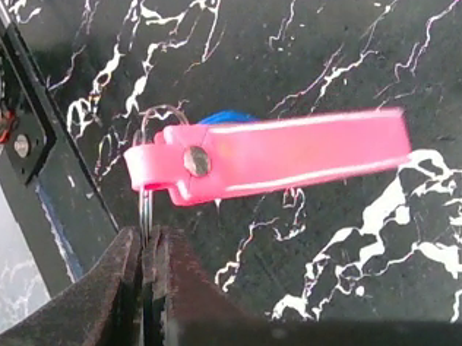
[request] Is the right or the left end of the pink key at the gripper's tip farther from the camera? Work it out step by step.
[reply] Ends: right (409,139); left (127,174)
Axis, left to right (right, down, forward): (0.81, -0.11, 0.58)
Result: right
